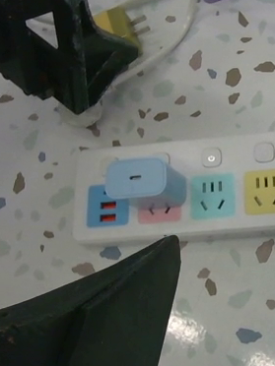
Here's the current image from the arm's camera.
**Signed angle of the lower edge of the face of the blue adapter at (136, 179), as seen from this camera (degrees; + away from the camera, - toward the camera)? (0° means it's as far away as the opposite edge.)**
-17

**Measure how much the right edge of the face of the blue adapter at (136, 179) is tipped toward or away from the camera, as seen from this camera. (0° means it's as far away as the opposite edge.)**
toward by 26°

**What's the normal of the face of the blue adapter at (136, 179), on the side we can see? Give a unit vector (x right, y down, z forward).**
[-0.43, -0.25, -0.87]

